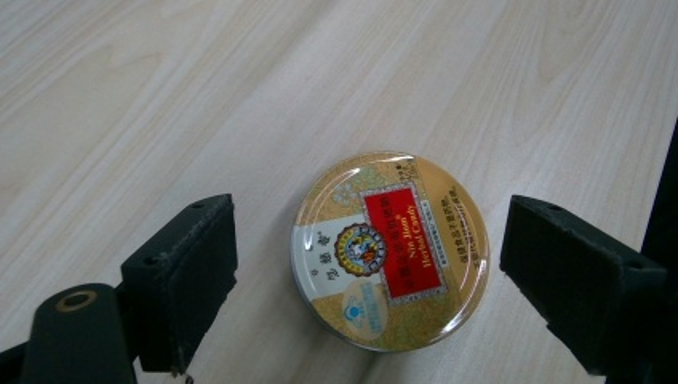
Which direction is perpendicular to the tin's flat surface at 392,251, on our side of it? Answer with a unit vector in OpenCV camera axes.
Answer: [0.08, -0.32, -0.95]
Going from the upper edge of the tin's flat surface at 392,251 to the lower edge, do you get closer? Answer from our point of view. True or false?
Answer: True.
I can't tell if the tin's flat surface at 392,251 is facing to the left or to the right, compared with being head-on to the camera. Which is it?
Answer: Right.
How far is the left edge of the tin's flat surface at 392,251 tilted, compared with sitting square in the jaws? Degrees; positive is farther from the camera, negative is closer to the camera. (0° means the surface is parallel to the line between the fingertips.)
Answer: -5
